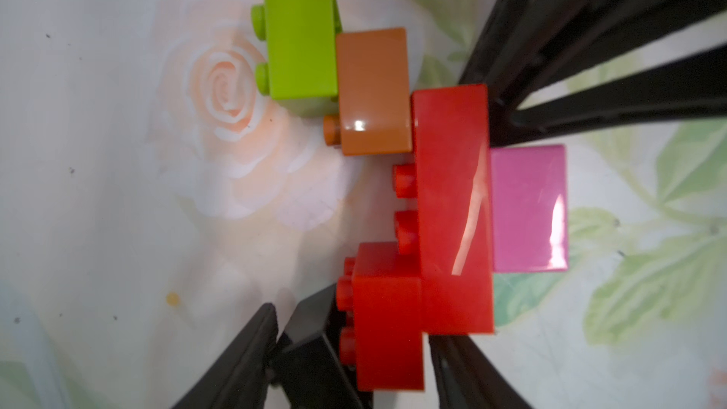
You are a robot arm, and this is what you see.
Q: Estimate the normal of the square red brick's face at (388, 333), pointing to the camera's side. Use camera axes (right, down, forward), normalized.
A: x=-0.04, y=0.16, z=-0.99
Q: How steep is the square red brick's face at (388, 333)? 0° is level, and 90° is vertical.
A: 0°
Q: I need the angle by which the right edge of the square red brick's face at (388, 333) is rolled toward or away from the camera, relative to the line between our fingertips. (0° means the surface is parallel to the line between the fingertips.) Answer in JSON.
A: {"direction": "toward", "degrees": 4}
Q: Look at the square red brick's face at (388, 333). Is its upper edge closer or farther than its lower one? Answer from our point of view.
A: closer
